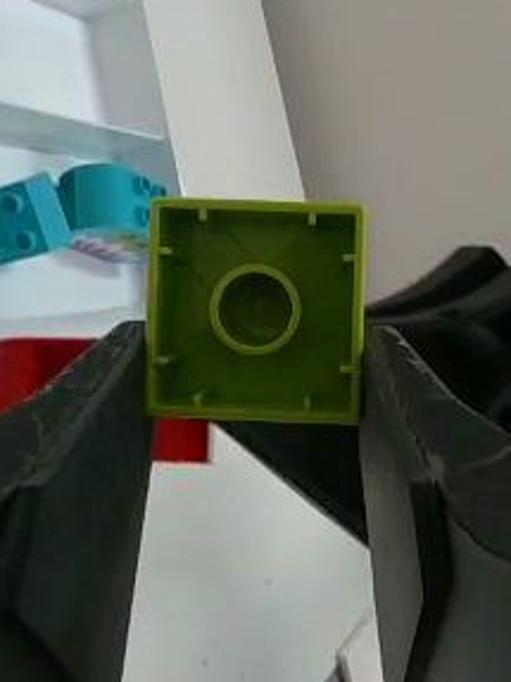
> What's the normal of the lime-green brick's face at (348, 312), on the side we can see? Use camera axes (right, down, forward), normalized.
x=-0.12, y=-0.01, z=-0.99
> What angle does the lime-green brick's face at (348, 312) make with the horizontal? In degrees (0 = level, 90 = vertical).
73°
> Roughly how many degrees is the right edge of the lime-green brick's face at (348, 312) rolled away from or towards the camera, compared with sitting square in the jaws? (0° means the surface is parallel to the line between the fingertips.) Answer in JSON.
{"direction": "towards", "degrees": 4}
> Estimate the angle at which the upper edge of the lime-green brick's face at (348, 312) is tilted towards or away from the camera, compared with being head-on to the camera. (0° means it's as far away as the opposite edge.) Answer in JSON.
{"direction": "away", "degrees": 2}
